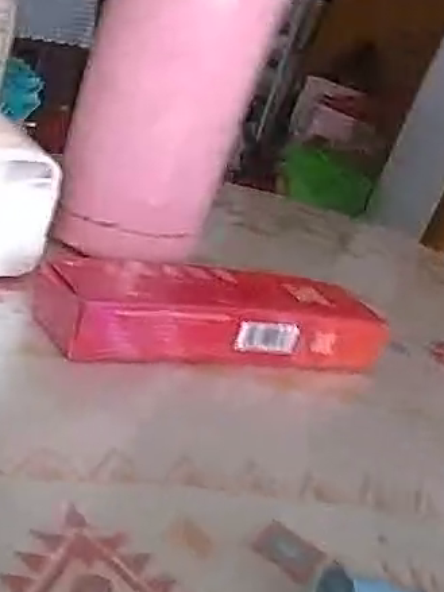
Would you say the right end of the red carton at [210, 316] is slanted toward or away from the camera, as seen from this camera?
Away
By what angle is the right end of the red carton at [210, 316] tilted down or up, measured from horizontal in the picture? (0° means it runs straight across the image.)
6 deg down
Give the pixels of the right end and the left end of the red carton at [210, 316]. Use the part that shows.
[387, 341] and [32, 306]
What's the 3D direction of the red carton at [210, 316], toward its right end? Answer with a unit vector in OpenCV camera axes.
x=0.84, y=0.10, z=0.53
